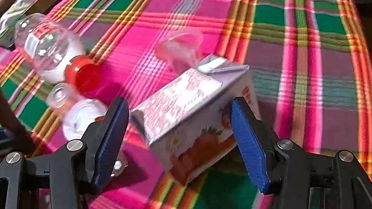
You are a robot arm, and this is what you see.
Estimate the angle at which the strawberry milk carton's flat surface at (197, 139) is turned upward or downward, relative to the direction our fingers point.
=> Upward by 1 degree
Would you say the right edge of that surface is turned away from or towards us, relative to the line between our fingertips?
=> Away from us
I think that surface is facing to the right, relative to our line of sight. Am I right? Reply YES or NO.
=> YES
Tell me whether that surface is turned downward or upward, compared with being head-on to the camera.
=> Downward
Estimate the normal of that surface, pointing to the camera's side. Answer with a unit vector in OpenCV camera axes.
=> (0.47, 0.43, -0.77)
